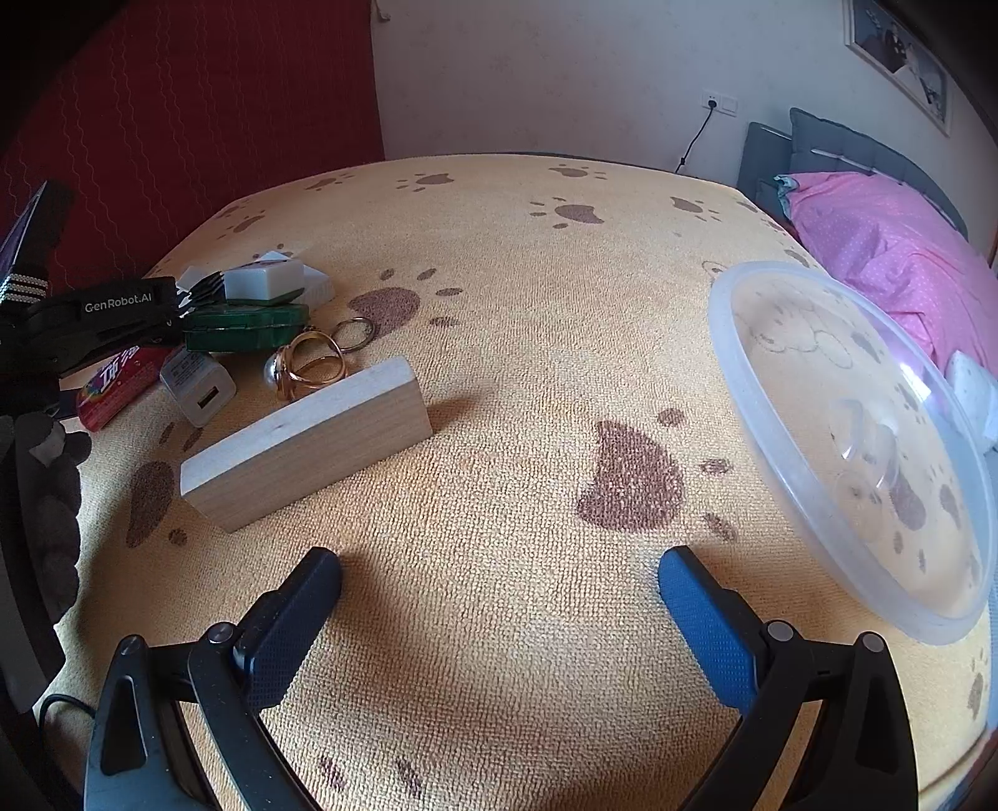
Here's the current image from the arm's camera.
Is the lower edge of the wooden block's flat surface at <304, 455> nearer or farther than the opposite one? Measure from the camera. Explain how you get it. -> Normal (right, down, forward): (0.49, 0.61, -0.62)
Result: Farther.
